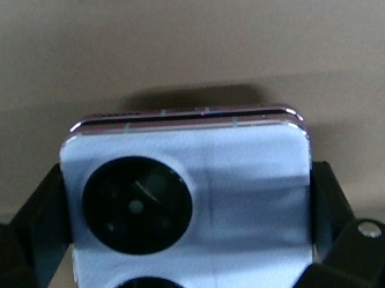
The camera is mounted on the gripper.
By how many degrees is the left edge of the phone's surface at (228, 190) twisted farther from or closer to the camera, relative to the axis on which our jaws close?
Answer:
0 deg
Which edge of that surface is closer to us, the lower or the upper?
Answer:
upper
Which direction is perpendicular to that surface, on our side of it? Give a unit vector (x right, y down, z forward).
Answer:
(-0.05, 0.38, -0.93)
